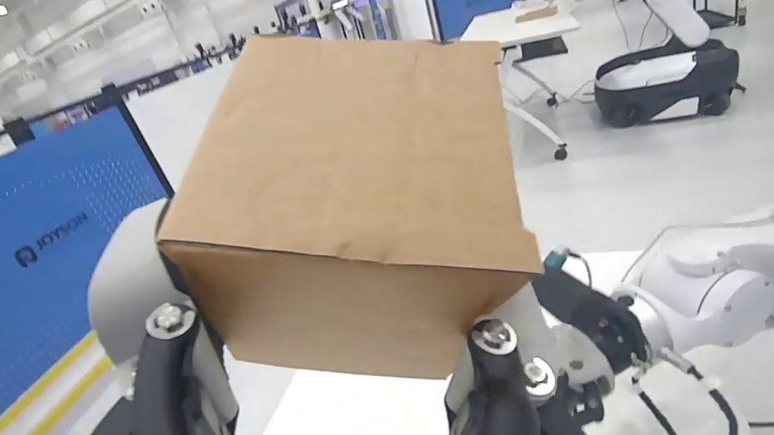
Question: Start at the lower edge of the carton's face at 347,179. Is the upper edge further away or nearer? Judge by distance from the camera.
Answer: further away

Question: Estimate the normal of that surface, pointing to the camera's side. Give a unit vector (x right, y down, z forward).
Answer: x=0.10, y=-0.60, z=-0.79

